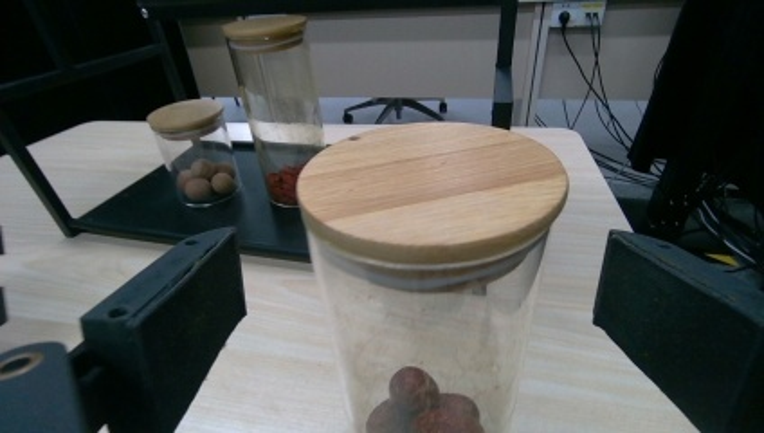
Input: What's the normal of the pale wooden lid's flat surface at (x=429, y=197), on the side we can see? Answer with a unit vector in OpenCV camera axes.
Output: (-0.08, -0.82, -0.56)
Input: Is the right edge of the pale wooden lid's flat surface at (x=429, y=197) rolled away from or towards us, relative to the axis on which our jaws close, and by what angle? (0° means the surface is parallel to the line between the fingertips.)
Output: Towards by 5°.
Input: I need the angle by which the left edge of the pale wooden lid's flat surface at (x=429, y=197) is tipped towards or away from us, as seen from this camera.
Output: Away by 1°.
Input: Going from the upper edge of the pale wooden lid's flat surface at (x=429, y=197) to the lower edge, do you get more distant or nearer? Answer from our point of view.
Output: Nearer.
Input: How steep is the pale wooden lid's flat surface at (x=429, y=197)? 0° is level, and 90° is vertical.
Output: 2°.
